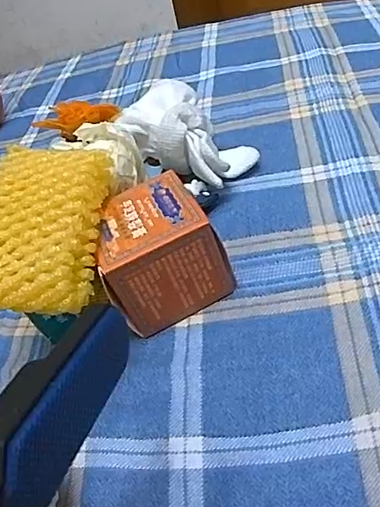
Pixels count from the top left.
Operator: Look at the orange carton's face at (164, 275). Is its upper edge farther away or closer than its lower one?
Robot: Closer
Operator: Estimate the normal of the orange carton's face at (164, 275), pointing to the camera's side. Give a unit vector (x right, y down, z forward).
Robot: (0.36, 0.57, -0.74)
